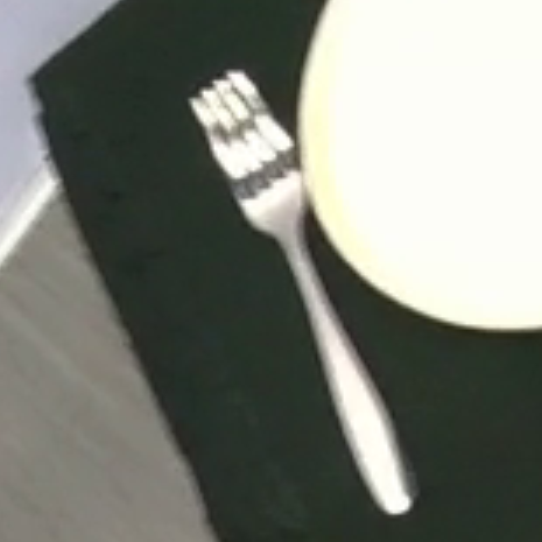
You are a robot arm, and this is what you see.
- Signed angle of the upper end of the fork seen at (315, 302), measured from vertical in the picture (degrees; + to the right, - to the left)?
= -22
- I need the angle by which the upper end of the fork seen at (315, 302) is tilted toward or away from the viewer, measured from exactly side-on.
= 34 degrees away
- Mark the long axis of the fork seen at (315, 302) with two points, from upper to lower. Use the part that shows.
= (224, 75) and (400, 513)
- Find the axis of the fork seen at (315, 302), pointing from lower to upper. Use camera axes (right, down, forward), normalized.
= (-0.31, -0.75, 0.58)
